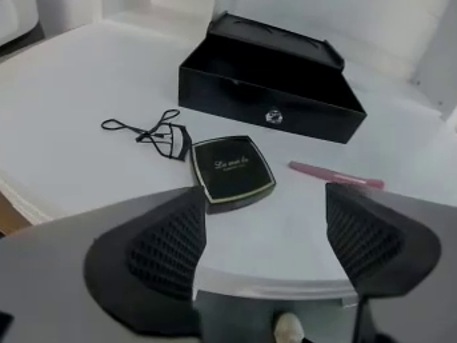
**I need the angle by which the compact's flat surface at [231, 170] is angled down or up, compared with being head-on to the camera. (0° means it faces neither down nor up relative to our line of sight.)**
34 degrees up

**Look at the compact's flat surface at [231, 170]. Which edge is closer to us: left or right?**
Left

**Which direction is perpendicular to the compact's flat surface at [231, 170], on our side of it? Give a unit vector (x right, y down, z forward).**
x=0.15, y=-0.54, z=-0.83

